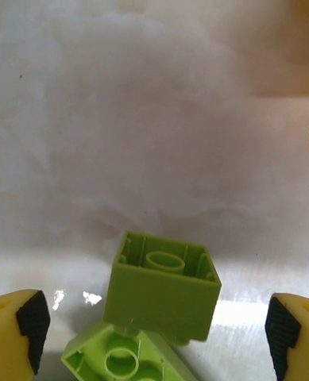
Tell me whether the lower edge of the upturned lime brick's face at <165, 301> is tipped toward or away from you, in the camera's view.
away

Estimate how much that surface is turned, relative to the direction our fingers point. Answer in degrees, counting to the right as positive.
-1

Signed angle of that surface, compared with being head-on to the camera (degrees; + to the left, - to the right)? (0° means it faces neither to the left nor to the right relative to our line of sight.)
0

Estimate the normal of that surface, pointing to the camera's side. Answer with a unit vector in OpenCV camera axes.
x=-0.03, y=0.16, z=-0.99

